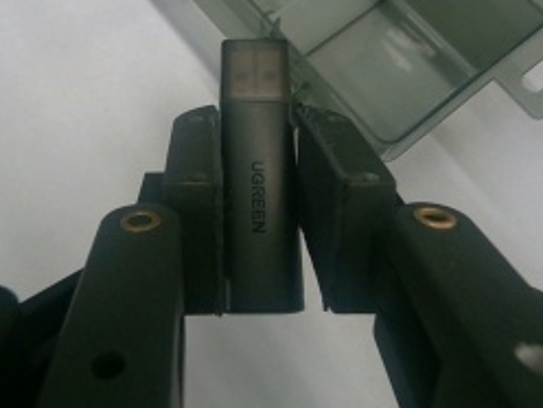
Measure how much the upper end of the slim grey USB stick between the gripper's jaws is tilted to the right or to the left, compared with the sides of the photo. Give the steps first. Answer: Ends: upper x=253, y=38; lower x=266, y=312
Result: 3° left
